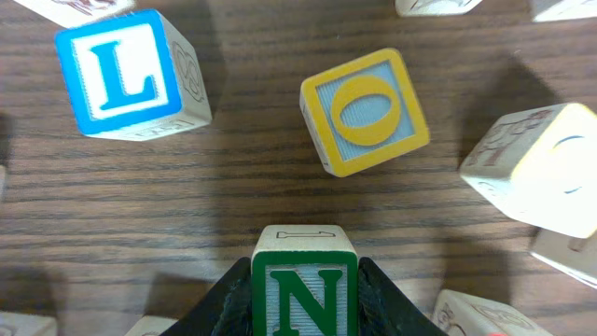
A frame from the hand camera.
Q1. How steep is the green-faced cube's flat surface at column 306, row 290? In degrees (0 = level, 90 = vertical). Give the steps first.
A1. Normal (right, down, forward): x=0.02, y=-0.05, z=-1.00
Up: x=0.01, y=0.04, z=-1.00
Result: 5 degrees

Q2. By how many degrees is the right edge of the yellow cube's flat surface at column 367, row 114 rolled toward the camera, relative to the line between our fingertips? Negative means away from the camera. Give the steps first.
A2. Normal (right, down, forward): x=0.02, y=0.03, z=-1.00
Line between the fingertips: x=1.00, y=0.01, z=-0.01
Result: -1

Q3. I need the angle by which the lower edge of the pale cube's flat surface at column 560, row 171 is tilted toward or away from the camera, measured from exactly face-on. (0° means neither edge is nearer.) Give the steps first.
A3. Normal (right, down, forward): x=0.00, y=0.04, z=-1.00
Result: away from the camera by 4 degrees

